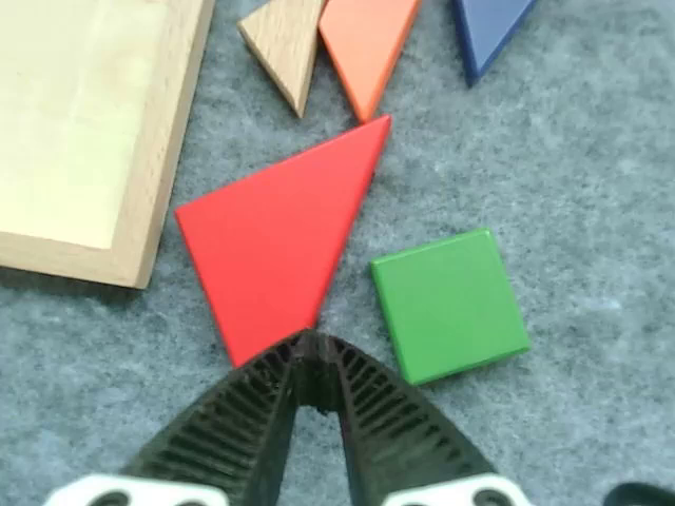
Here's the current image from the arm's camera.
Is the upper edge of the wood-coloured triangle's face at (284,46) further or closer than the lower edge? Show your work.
Normal (right, down, forward): (-0.06, -0.14, -0.99)
Result: further
